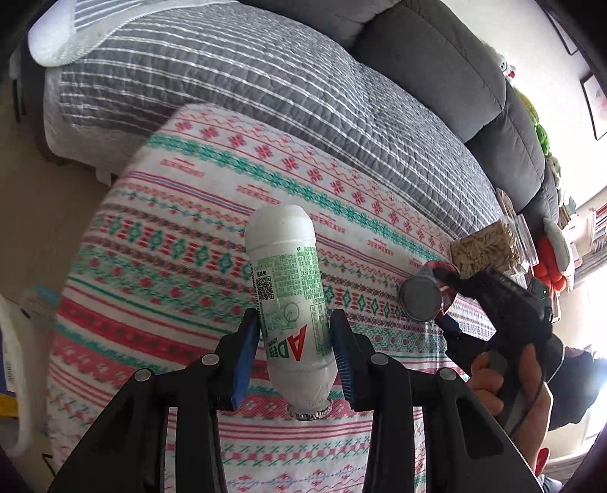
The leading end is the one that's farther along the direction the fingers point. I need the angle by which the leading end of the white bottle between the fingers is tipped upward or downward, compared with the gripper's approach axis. upward by 69°
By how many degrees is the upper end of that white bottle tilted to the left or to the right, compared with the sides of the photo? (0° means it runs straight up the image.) to the left by 9°
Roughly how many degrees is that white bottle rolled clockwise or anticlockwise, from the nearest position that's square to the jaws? anticlockwise by 9°
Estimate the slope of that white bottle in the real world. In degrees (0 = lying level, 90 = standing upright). 12°
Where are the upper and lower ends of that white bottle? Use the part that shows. (277,205) and (310,419)
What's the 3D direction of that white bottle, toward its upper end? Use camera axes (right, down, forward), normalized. x=-0.15, y=-0.98, z=0.12
